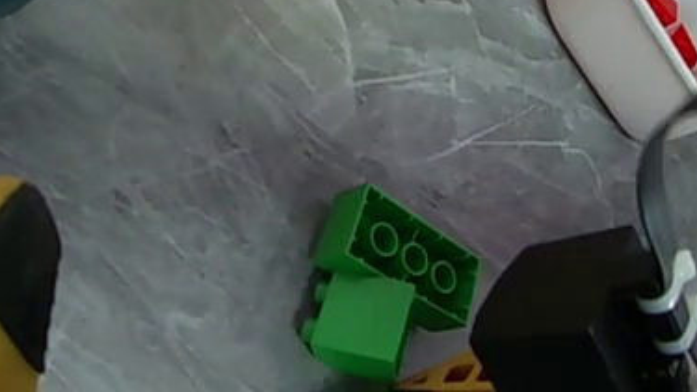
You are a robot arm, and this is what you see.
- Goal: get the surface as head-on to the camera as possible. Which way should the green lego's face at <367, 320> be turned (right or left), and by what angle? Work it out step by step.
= Normal (right, down, forward): (0.10, -0.43, -0.90)
Result: Turn it 7 deg left
